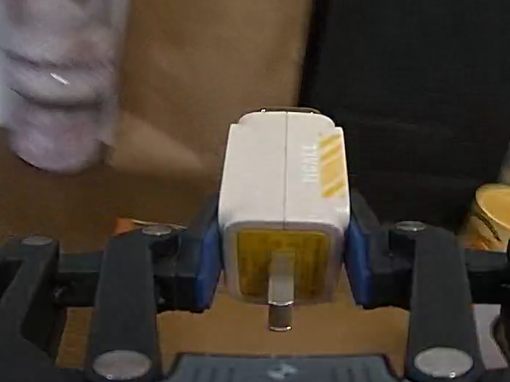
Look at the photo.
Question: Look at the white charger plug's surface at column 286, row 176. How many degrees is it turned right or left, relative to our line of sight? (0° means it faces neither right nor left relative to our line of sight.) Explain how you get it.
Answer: Normal (right, down, forward): (-0.09, -0.69, -0.71)
Result: Left by 5 degrees.

